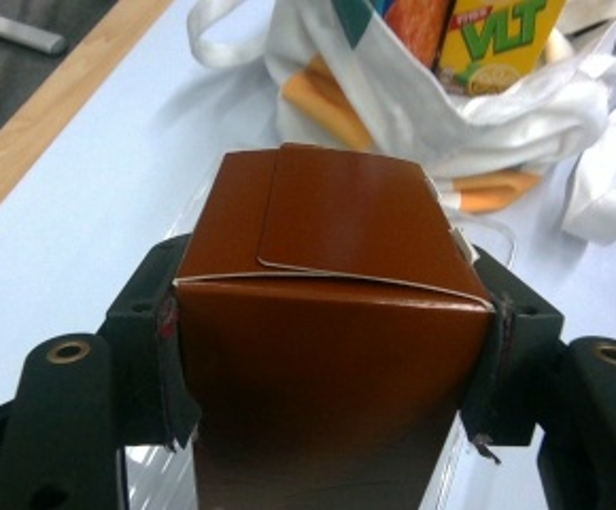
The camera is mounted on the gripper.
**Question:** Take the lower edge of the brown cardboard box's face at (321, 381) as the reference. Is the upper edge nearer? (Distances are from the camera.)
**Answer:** yes

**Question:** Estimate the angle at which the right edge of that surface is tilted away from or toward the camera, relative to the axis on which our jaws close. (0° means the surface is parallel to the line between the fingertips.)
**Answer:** toward the camera by 3°

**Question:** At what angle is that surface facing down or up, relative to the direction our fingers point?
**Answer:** down by 12°

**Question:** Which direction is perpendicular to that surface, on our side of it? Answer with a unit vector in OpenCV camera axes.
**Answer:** [0.03, 0.49, -0.87]

